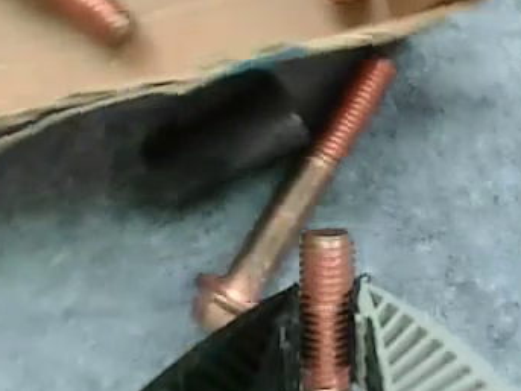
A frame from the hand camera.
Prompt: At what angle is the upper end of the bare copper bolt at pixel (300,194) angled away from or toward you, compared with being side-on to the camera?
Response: 3° away from me

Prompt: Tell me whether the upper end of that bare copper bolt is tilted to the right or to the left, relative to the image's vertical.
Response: to the right

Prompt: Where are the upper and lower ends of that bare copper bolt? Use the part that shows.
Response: (390,60) and (209,330)

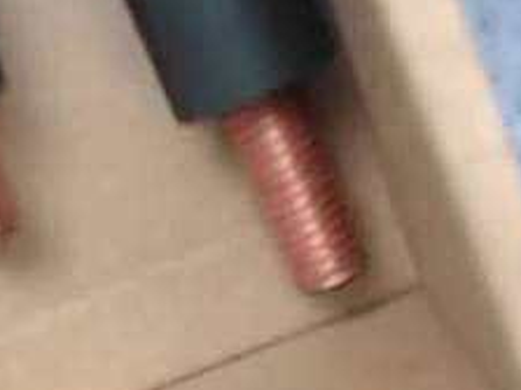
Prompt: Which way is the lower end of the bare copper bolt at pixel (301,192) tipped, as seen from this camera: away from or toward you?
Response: away from me

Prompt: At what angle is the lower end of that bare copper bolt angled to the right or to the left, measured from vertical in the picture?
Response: 23° to the right

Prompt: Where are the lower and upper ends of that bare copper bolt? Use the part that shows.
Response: (340,286) and (260,97)

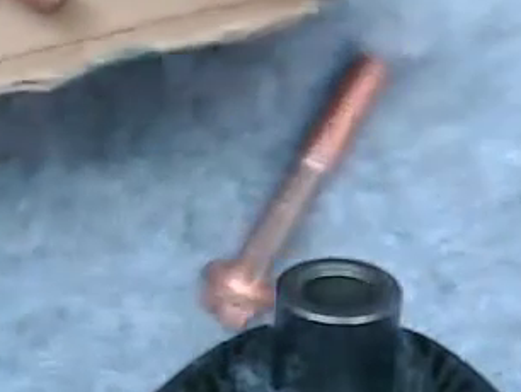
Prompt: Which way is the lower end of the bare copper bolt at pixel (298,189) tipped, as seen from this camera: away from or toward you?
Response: away from me

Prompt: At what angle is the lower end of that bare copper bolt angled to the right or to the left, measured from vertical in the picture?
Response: 32° to the left

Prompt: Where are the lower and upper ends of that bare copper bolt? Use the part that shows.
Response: (216,320) and (379,59)

